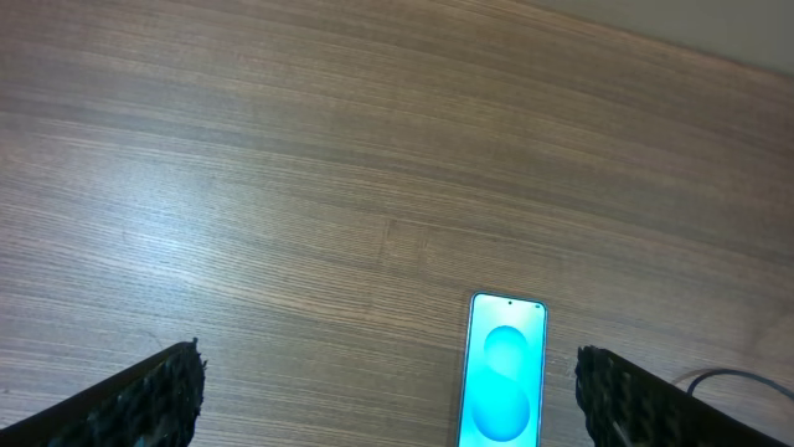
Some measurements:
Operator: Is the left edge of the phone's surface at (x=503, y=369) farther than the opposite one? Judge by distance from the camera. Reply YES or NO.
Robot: NO
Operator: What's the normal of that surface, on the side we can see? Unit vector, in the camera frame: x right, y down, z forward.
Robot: [0.08, -0.22, -0.97]
